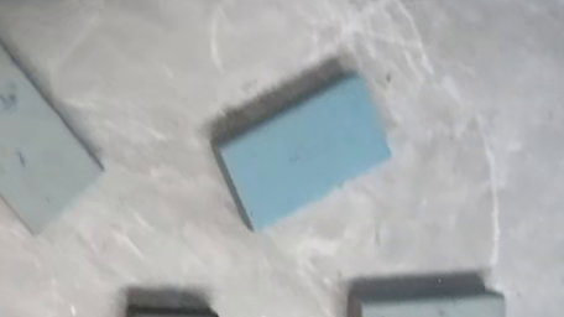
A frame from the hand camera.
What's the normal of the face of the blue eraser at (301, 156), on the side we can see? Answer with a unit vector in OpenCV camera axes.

x=0.33, y=0.08, z=-0.94

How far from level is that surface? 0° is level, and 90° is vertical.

1°

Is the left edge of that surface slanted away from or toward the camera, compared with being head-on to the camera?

toward

